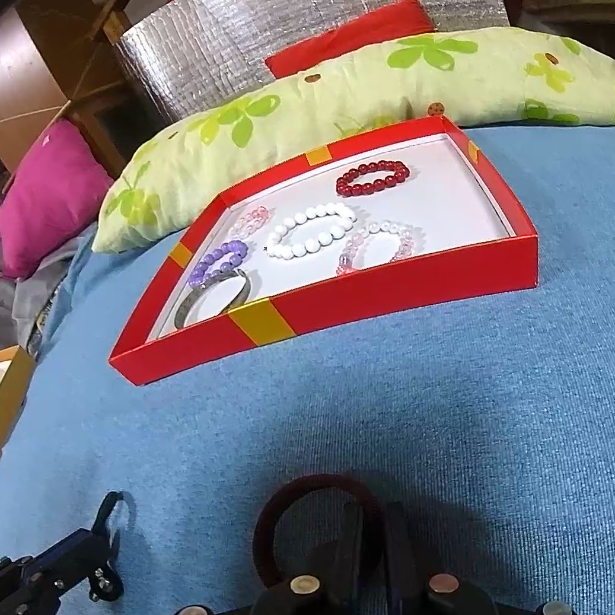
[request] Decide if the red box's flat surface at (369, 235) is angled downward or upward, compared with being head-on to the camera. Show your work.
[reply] Normal (right, down, forward): x=-0.42, y=-0.71, z=-0.56
Result: Upward
